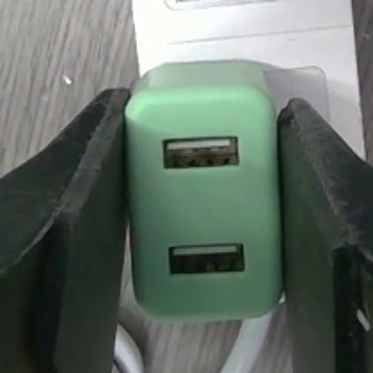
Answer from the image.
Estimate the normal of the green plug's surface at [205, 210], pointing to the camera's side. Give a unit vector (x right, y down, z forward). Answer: [0.01, 0.30, -0.95]
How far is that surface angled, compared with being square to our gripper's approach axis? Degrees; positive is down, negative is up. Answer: -45
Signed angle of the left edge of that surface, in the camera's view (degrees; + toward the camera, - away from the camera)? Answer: 2
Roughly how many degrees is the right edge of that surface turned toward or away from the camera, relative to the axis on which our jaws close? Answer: 3° away
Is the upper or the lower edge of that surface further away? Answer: lower
